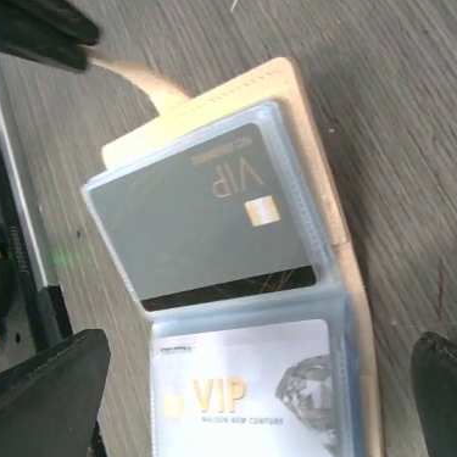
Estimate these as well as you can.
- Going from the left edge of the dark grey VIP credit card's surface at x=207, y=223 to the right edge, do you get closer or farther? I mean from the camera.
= closer
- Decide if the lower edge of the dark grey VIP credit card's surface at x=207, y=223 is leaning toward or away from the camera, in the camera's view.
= away
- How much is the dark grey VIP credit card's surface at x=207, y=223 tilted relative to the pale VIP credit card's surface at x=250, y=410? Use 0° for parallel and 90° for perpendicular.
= 30°
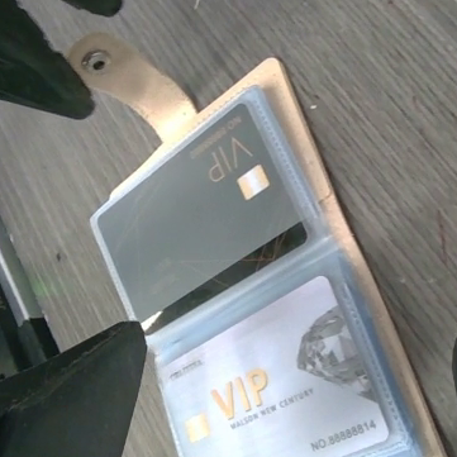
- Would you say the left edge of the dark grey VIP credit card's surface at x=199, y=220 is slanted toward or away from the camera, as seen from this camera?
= away
